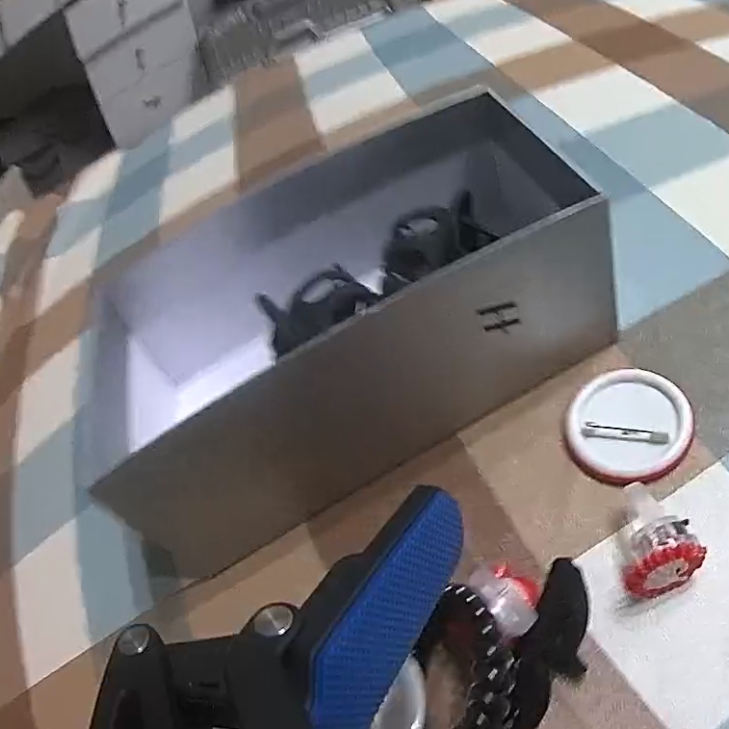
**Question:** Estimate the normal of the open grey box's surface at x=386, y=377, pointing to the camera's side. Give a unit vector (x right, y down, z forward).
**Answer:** (0.28, 0.64, -0.71)

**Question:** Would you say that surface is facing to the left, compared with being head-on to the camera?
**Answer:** no

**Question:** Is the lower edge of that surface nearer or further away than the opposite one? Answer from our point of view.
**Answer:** further away

